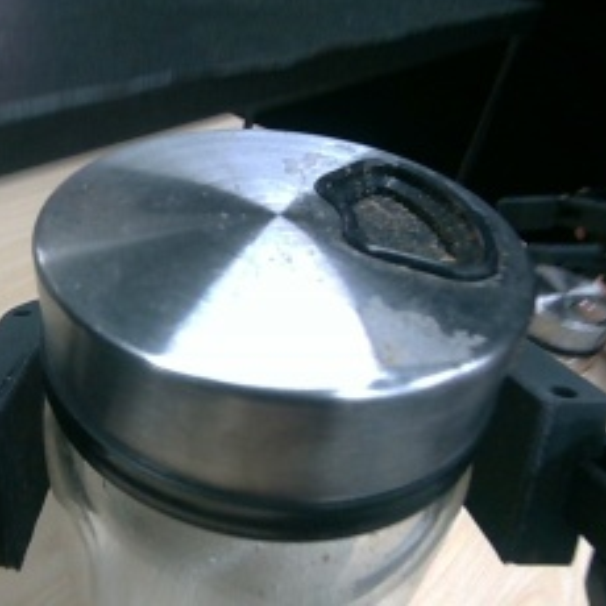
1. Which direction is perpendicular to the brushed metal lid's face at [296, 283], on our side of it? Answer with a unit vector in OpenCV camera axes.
[0.16, -0.75, -0.64]
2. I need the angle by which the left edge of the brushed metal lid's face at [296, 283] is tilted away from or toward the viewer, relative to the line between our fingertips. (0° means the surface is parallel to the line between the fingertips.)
toward the viewer by 2 degrees
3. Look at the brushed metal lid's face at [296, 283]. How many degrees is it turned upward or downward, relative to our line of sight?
upward by 51 degrees
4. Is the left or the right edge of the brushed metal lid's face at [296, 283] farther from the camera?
the right edge
